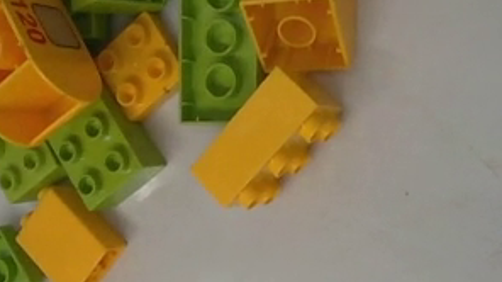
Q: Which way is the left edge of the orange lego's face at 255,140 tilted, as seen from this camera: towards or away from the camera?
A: Away from the camera
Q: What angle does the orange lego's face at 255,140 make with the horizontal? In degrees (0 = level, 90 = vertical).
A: 1 deg
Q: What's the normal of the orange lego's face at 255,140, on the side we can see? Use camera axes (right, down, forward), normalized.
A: [-0.39, 0.00, -0.92]
